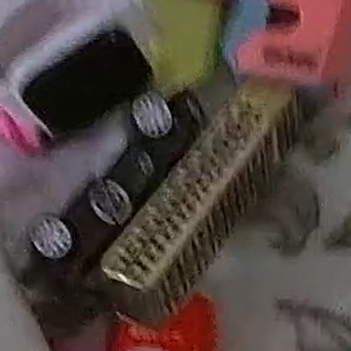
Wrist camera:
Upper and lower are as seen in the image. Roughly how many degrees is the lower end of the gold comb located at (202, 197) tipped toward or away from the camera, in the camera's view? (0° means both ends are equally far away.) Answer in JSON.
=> {"direction": "toward", "degrees": 34}
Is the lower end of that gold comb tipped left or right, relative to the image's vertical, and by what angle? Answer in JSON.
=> {"direction": "left", "degrees": 35}
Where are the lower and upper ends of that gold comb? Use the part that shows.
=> (121, 314) and (283, 81)
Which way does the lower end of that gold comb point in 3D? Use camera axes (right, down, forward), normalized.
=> x=-0.50, y=0.68, z=-0.54
